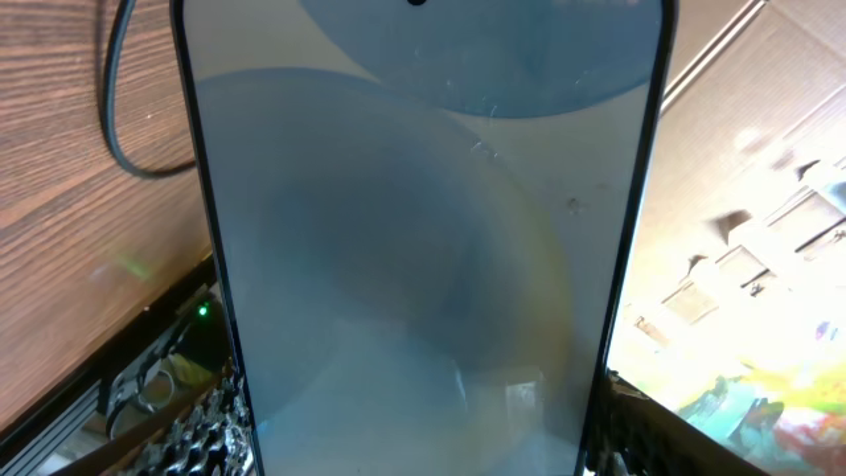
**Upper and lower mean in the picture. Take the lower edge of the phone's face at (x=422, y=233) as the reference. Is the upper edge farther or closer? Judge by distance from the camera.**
closer

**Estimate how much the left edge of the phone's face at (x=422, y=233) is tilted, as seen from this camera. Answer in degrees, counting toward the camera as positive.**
-3

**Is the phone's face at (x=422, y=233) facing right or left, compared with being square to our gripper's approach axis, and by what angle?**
left by 3 deg

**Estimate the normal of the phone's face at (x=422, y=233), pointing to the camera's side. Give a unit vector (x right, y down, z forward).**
(-0.05, 0.35, -0.94)

